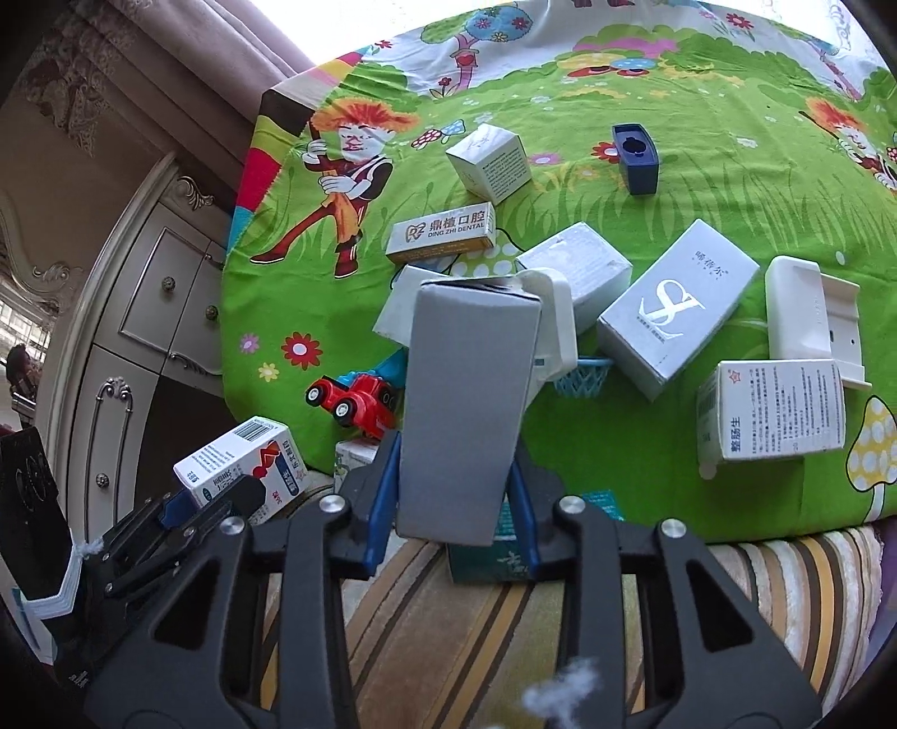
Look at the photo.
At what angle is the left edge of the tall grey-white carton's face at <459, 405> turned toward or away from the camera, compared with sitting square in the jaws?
Away from the camera by 5°.
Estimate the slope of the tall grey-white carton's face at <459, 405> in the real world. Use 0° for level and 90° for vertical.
34°.
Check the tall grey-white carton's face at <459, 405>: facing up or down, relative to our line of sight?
Down.
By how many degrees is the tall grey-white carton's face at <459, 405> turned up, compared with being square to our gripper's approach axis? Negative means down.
10
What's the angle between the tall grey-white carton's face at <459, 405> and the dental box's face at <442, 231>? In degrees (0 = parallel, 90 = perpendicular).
33°.
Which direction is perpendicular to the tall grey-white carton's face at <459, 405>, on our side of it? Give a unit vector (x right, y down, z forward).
(-0.10, 0.14, -0.99)
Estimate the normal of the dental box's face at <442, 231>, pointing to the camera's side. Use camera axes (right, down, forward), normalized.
(-0.42, -0.30, -0.85)
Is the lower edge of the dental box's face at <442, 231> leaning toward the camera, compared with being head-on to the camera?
Yes.
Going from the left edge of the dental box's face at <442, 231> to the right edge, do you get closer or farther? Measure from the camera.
Closer.
